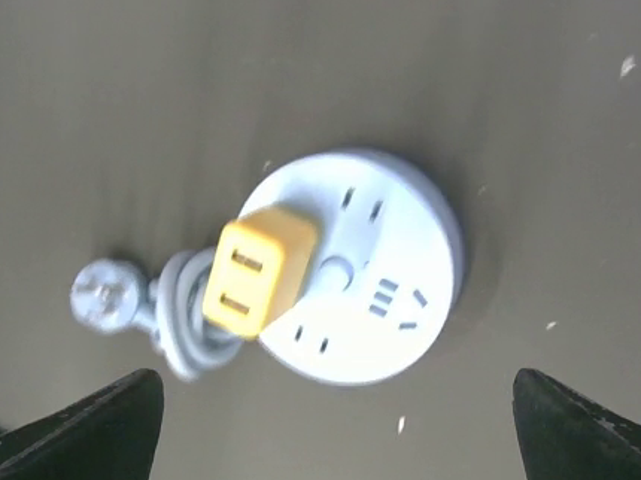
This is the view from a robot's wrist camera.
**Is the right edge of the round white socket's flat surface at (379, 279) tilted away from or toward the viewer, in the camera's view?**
toward

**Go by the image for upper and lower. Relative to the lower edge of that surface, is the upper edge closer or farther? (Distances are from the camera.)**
closer

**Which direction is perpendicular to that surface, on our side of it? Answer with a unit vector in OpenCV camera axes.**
(-0.34, 0.20, -0.92)

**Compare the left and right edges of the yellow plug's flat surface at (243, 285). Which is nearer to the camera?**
right

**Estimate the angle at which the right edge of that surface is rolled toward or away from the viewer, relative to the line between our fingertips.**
16 degrees toward

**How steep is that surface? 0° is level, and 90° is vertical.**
3 degrees

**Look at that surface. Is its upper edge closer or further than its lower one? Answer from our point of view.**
closer

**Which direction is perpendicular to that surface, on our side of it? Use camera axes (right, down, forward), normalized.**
(-0.32, 0.19, -0.93)

